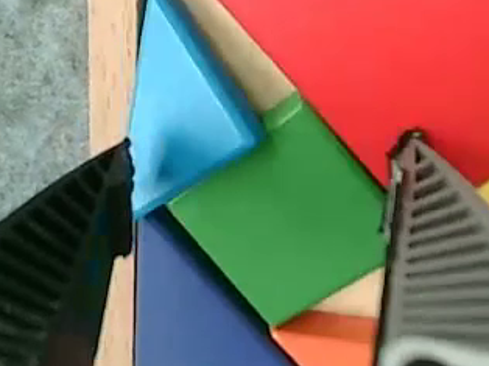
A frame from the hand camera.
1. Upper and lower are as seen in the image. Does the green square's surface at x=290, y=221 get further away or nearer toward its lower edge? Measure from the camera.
further away
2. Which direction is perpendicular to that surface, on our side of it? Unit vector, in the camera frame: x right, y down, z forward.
(-0.13, 0.48, -0.87)
